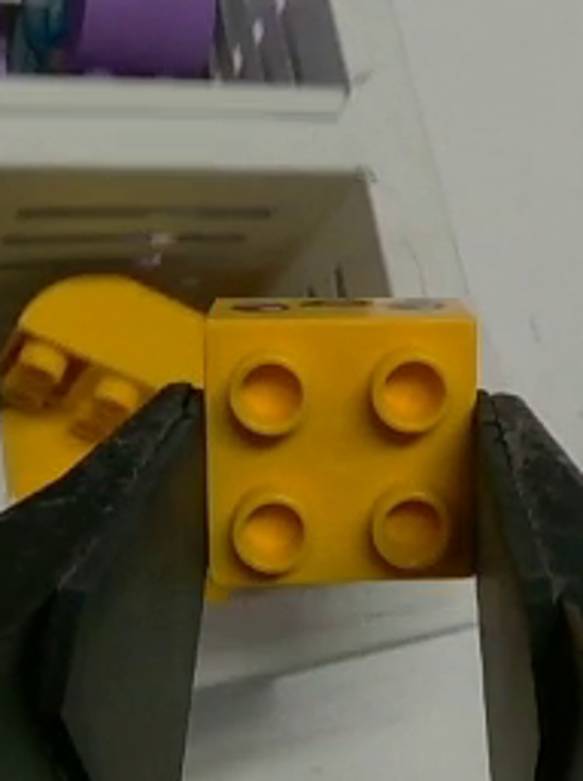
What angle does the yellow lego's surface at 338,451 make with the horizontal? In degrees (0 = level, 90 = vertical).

37 degrees

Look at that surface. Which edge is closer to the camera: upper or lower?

Upper

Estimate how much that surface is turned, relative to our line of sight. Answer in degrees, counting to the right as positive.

0

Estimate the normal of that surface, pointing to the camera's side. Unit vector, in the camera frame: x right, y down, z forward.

[-0.04, 0.16, -0.99]

